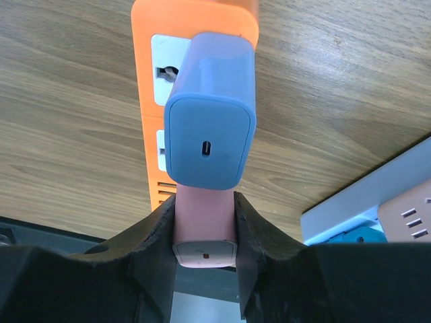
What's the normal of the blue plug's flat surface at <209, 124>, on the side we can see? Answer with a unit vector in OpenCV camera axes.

(-0.07, 0.67, -0.74)

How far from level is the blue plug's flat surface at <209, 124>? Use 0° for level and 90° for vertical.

5°

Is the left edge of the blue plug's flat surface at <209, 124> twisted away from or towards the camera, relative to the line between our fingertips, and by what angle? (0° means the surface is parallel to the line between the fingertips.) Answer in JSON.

{"direction": "away", "degrees": 4}

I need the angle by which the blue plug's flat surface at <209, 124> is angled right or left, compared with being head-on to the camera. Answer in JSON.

{"direction": "left", "degrees": 6}

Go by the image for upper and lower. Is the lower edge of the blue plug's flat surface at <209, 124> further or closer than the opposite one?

further

